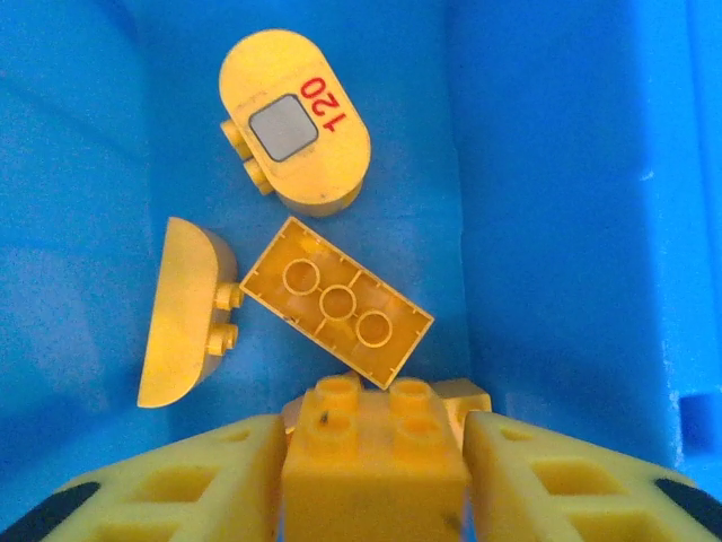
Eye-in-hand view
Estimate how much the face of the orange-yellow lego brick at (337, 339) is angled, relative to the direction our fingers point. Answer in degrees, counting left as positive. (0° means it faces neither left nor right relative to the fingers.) -6
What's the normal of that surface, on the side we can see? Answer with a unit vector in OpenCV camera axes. x=0.06, y=-0.11, z=-0.99
